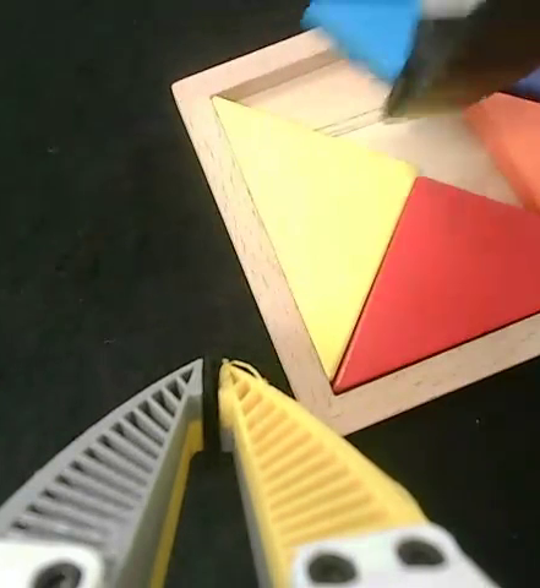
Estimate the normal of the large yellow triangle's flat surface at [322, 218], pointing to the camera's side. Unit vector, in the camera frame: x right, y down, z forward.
(-0.01, -0.28, -0.96)

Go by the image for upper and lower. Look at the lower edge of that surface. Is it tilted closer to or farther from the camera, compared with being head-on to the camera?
closer to the camera

